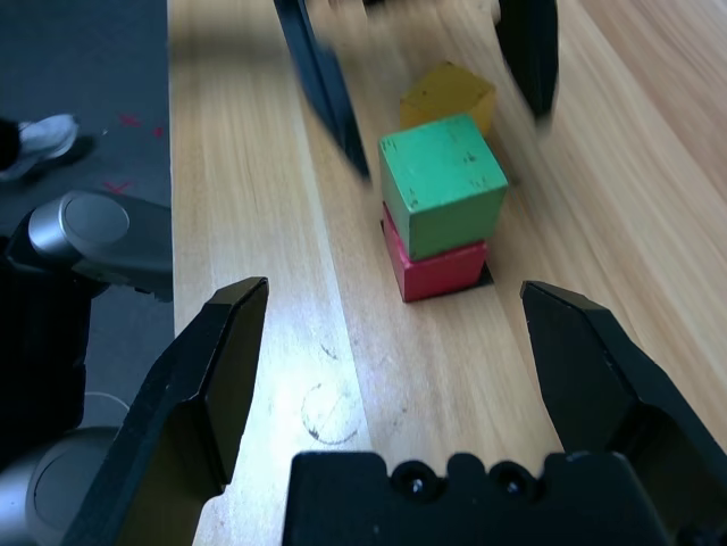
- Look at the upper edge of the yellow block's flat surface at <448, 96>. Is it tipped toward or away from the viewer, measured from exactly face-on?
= away
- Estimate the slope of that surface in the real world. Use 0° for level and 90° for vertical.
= 2°
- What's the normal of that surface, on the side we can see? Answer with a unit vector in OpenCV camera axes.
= x=-0.12, y=-0.44, z=-0.89
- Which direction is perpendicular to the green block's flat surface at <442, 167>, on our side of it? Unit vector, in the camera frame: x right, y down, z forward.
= x=-0.07, y=-0.47, z=-0.88
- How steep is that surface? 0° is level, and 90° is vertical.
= 2°
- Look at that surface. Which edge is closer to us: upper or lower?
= lower
